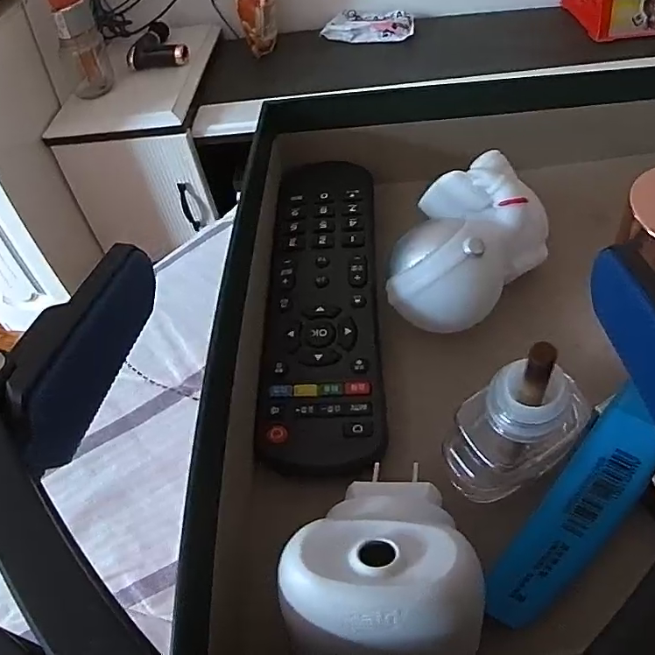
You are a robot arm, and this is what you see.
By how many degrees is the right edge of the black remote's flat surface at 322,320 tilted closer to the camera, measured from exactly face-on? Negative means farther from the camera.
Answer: 10
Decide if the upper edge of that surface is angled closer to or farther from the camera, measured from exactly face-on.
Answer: farther from the camera
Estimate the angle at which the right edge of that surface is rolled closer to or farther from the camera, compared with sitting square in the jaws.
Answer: 6° closer to the camera
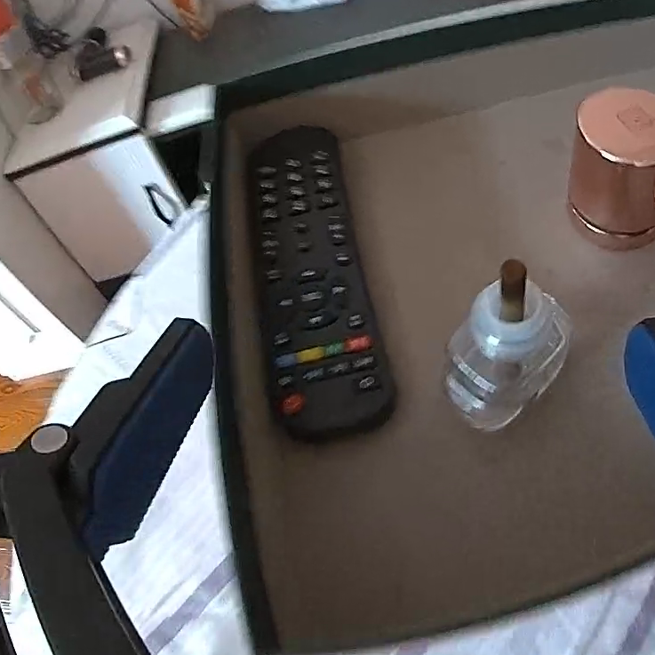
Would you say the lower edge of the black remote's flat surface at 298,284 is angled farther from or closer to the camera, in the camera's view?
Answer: closer to the camera
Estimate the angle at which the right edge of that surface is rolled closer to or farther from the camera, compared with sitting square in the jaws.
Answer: 5° closer to the camera
